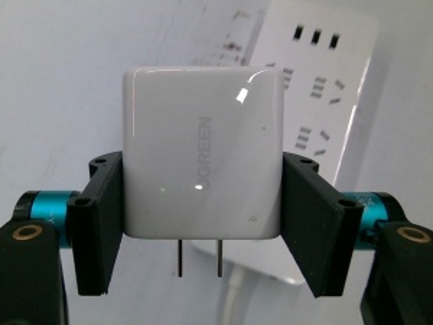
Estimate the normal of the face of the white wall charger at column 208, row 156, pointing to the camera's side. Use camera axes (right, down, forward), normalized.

[0.10, 0.03, -1.00]

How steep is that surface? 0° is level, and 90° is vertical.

16 degrees

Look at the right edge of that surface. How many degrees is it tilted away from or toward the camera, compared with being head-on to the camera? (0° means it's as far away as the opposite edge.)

4 degrees away

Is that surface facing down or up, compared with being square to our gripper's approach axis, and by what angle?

14 degrees up

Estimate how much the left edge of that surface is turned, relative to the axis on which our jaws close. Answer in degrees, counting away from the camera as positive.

3

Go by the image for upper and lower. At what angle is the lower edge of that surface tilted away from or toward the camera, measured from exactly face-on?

0 degrees

